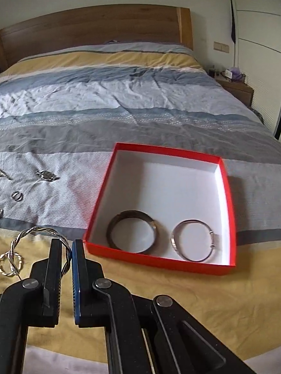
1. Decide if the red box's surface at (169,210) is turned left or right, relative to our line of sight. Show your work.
Normal (right, down, forward): [0.07, -0.66, -0.75]
Result: Right.
